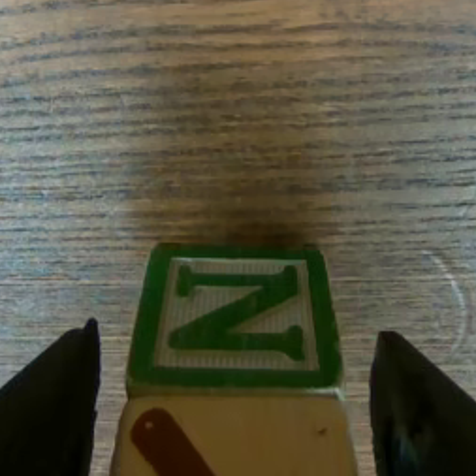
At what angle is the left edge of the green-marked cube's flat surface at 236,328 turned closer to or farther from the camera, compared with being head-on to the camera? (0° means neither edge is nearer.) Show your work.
Normal (right, down, forward): (0.04, -0.76, -0.65)
Result: closer by 3°
